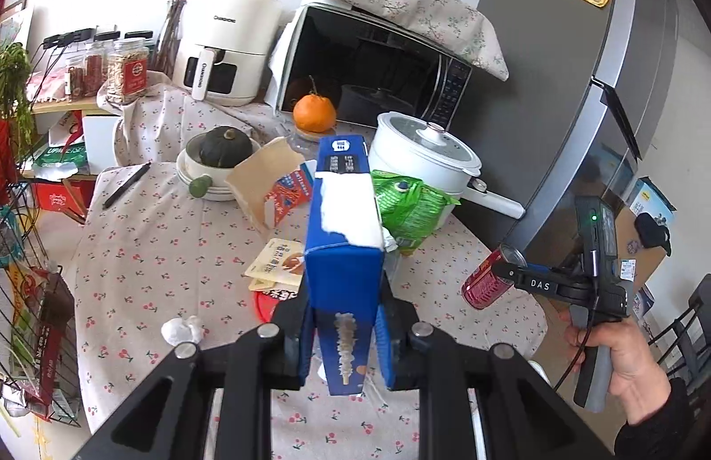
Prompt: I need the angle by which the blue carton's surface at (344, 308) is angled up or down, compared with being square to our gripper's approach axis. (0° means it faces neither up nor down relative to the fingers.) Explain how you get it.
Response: Normal (right, down, forward): (0.04, 0.58, -0.81)
Fingers: (-0.05, -0.33, 0.94)
Result: 16° down

